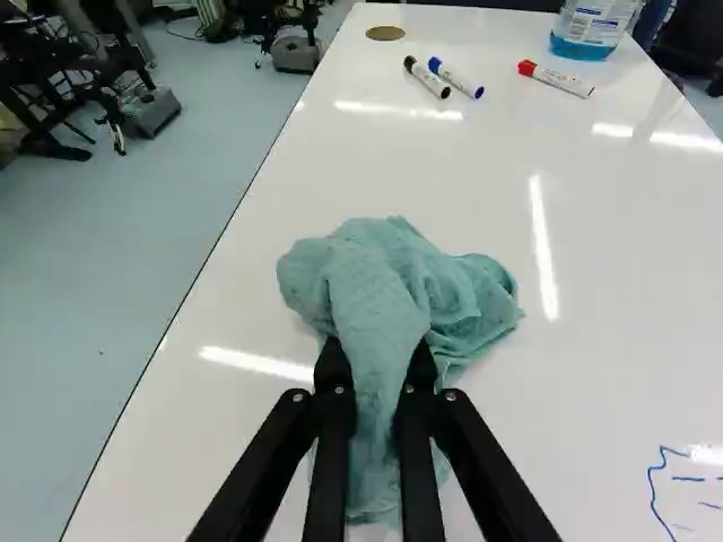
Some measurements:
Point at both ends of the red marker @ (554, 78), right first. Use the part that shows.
(591, 92) and (517, 65)
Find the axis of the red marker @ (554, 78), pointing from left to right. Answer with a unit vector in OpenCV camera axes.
[0.67, 0.60, -0.44]
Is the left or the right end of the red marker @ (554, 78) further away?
The left end.
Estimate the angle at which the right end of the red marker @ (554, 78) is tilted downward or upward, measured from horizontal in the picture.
20° downward.
